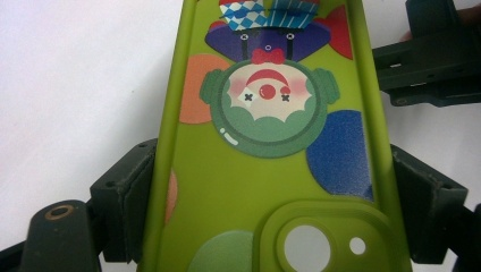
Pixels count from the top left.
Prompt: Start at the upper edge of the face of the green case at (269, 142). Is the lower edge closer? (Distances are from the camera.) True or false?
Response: True

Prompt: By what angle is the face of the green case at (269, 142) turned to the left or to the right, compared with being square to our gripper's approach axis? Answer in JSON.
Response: {"direction": "left", "degrees": 5}

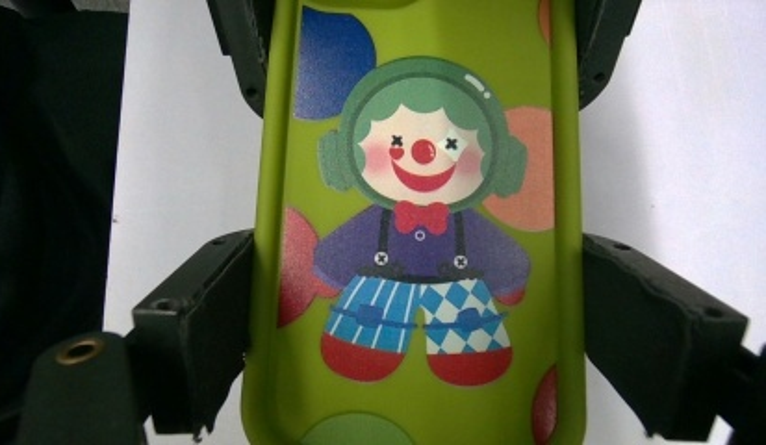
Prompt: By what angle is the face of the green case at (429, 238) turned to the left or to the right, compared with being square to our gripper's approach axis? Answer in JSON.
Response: {"direction": "left", "degrees": 1}

